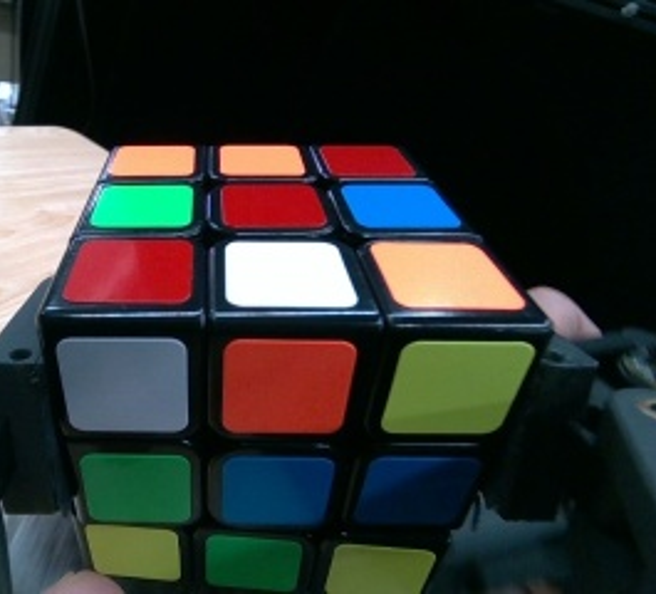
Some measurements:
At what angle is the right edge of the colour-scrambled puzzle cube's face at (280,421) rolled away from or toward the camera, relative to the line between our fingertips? 2 degrees toward the camera
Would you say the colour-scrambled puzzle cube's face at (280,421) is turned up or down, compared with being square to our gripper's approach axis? Down
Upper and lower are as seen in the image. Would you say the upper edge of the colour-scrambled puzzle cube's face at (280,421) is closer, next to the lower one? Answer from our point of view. Yes
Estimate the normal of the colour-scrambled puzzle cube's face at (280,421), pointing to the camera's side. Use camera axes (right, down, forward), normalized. [0.16, 0.49, -0.86]
